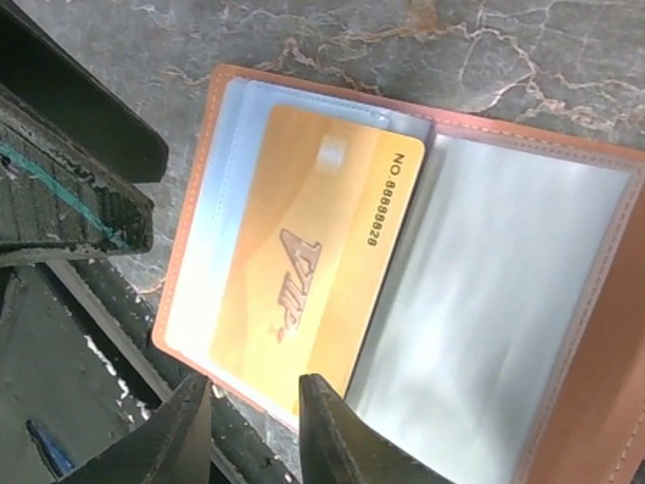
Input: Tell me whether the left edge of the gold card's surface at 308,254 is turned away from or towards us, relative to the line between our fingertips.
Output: away
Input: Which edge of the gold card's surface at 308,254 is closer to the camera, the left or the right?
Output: right
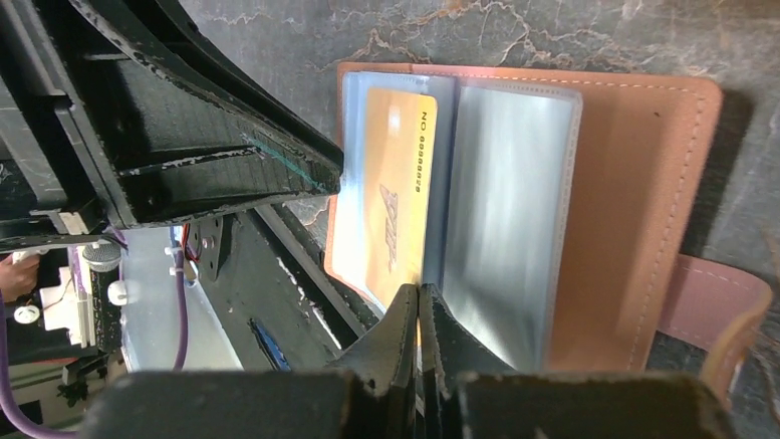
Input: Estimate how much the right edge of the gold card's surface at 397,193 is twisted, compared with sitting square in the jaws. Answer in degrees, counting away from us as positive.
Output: -56
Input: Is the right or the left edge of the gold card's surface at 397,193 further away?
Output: left
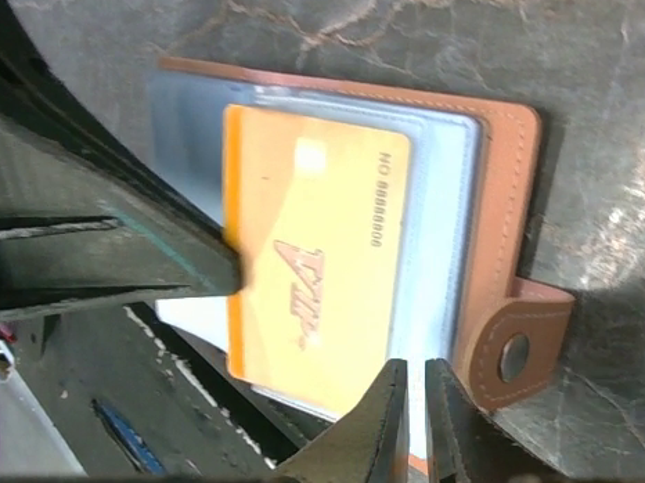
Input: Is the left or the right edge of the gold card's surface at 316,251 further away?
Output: left
